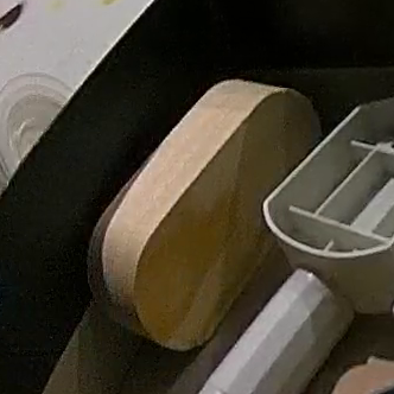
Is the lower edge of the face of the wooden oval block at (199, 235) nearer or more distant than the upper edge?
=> More distant
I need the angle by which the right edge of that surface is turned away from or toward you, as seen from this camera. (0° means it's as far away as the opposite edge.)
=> Away from me by 37°
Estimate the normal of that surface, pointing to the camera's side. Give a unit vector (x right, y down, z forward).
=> x=0.59, y=0.15, z=-0.80
